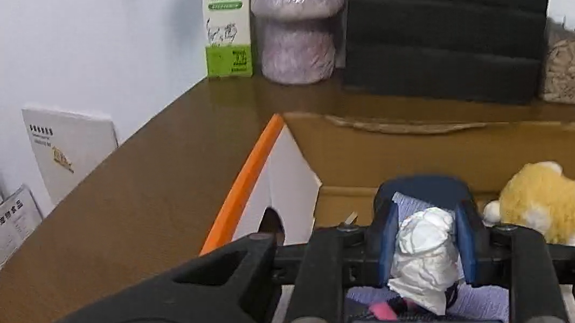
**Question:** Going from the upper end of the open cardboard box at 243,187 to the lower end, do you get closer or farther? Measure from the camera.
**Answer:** Closer.

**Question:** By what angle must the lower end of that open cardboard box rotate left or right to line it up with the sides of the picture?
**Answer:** Turn it 26 degrees right.

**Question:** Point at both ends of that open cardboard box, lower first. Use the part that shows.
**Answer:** 209,260 and 280,115

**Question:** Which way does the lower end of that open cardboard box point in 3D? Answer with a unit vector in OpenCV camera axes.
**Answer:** [-0.21, 0.52, -0.83]

